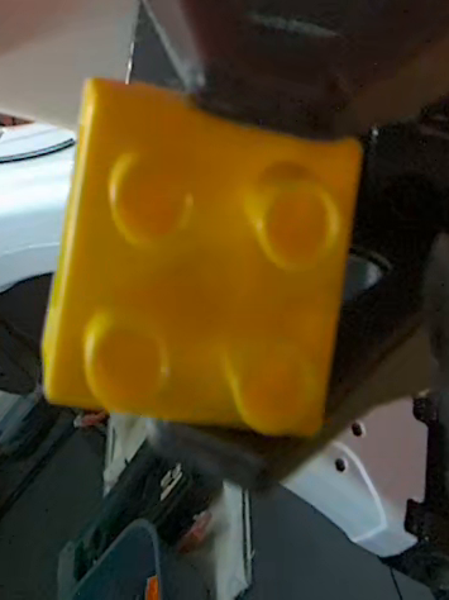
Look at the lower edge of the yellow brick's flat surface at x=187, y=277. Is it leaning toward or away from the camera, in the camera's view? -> Away
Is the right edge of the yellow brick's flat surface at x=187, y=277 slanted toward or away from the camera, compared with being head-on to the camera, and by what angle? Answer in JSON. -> {"direction": "away", "degrees": 5}
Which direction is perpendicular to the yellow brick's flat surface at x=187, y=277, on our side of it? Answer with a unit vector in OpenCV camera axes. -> (0.12, 0.31, -0.94)
